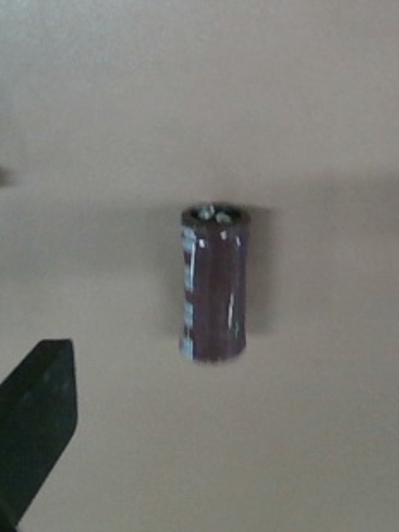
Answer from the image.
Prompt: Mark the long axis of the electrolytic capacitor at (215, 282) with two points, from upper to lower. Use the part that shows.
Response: (214, 203) and (216, 363)

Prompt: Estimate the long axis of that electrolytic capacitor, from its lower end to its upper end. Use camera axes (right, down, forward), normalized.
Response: x=-0.03, y=-0.92, z=-0.40

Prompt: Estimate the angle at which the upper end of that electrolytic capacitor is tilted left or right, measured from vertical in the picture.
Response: left by 1 degree

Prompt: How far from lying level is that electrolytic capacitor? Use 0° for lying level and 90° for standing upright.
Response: 0 degrees

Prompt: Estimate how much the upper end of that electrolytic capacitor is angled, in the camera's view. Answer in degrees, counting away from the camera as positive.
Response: -25

